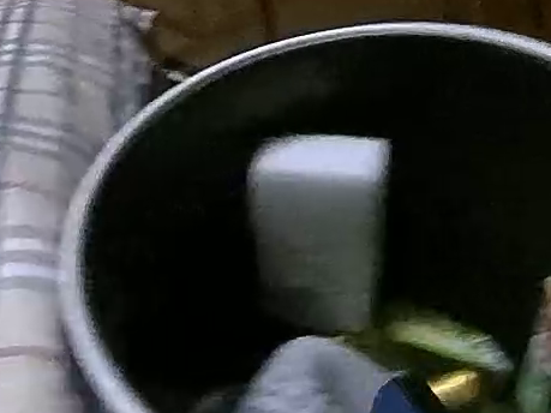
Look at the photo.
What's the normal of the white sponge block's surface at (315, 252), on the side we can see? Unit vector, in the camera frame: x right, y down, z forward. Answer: (-0.21, 0.48, -0.85)
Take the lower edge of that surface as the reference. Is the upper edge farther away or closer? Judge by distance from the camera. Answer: Closer.
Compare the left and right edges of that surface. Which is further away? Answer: Left.
